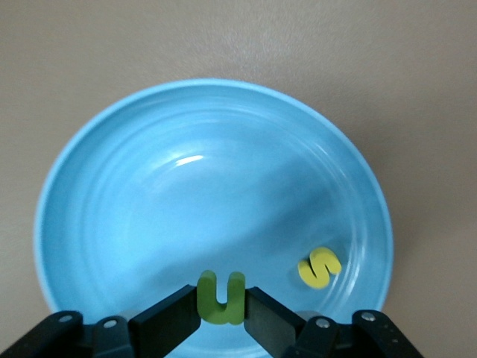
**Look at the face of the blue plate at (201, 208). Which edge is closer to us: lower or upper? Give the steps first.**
Normal (right, down, forward): x=-0.04, y=0.19, z=-0.98
Result: The upper edge.

